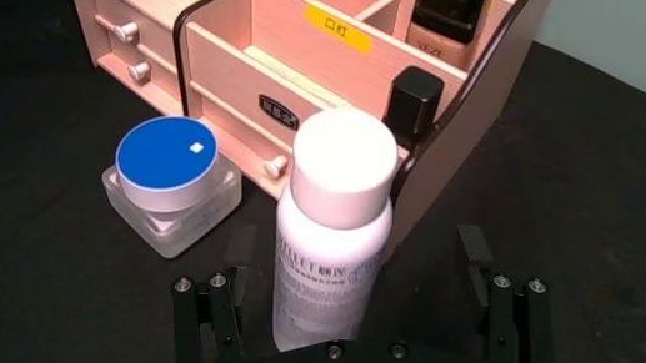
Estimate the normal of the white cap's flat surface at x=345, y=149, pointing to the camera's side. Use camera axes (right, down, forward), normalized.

(0.10, -0.50, -0.86)

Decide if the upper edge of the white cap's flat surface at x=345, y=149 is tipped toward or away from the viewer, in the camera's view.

Away from the viewer.

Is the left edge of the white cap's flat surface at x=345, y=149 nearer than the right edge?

Yep.

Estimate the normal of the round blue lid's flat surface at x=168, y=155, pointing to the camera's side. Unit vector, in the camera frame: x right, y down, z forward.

(0.04, -0.63, -0.78)

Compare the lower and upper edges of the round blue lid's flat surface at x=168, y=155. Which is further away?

The upper edge.

